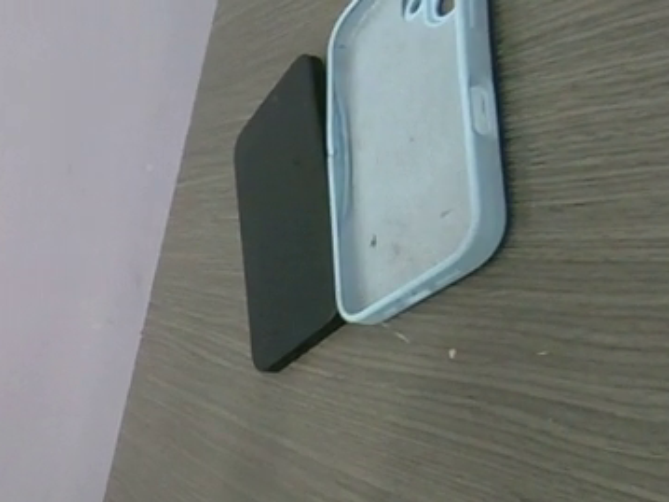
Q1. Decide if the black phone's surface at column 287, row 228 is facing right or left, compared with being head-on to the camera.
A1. left

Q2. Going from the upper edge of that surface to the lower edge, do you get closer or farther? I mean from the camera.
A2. closer

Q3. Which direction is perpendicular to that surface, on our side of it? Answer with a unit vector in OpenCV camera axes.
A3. x=-0.83, y=-0.19, z=-0.53

